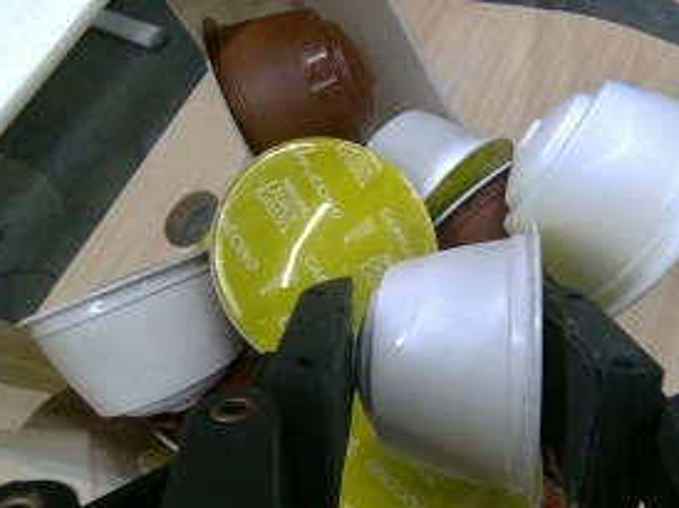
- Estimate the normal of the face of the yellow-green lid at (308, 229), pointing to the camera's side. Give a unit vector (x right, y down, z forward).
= (0.32, -0.13, -0.94)
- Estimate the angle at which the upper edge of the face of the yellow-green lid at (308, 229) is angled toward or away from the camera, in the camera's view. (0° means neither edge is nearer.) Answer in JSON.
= {"direction": "away", "degrees": 10}
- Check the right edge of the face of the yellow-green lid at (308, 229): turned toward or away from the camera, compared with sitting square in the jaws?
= away
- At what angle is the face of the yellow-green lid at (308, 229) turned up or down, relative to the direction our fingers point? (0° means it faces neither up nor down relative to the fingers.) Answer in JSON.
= {"direction": "up", "degrees": 21}
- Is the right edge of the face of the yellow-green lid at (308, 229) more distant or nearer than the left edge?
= more distant
